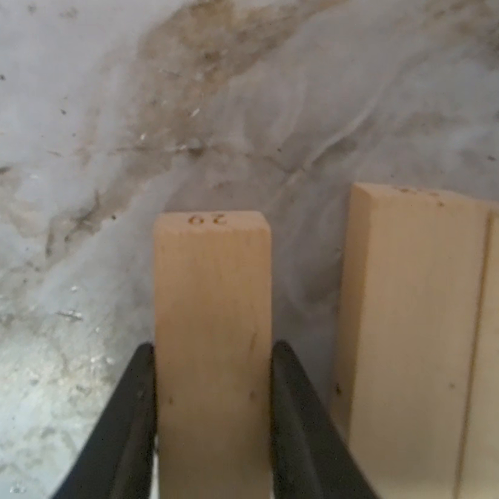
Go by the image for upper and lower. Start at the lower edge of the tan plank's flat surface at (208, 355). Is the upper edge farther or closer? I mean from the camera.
closer
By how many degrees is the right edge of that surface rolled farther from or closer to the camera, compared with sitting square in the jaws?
0 degrees
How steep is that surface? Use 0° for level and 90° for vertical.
5 degrees
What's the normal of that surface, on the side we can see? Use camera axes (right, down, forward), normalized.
[0.10, 0.24, -0.97]
